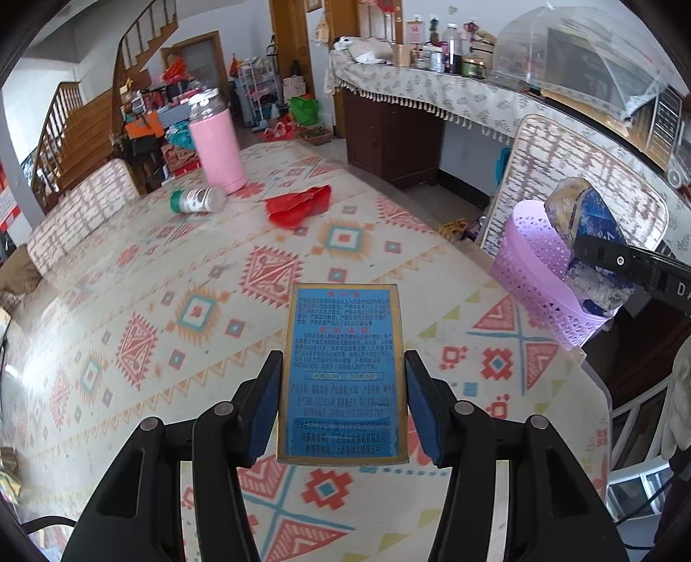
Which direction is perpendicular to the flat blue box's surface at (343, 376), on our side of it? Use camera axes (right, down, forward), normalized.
(0.02, -0.56, -0.83)
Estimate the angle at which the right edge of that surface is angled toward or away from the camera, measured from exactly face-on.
Away from the camera by 1°.
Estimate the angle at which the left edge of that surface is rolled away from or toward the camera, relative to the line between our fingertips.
0°.
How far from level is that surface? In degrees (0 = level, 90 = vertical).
8°.
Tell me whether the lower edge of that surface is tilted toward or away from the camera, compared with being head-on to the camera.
Toward the camera.
